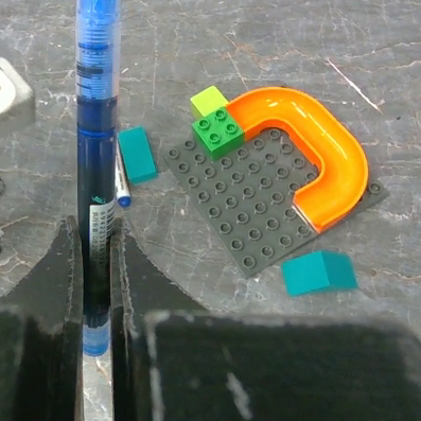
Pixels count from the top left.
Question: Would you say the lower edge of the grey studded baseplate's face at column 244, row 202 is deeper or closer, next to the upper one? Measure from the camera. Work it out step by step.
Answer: Normal (right, down, forward): [-0.05, -0.36, -0.93]
Result: Closer.

